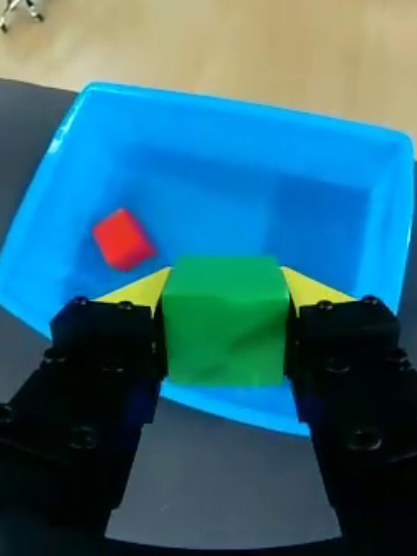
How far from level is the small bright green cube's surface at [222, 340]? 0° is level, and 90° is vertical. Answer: 28 degrees
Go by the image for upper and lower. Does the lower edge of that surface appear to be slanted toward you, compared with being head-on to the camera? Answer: No
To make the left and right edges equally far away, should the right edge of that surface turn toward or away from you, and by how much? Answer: Turn it 2 degrees away from me
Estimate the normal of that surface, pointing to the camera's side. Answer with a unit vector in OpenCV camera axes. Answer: [-0.06, 0.34, -0.94]
